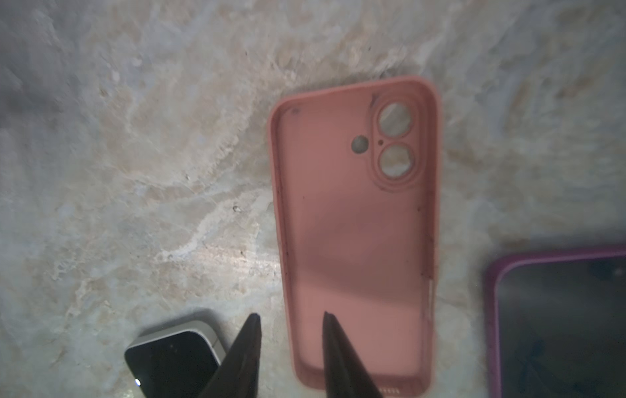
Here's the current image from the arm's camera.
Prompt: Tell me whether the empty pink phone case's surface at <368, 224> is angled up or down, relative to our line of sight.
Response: down

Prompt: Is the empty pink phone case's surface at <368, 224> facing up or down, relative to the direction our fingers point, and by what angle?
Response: up by 16°

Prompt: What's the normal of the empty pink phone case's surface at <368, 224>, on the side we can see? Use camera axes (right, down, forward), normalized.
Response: (-0.10, 0.19, -0.98)

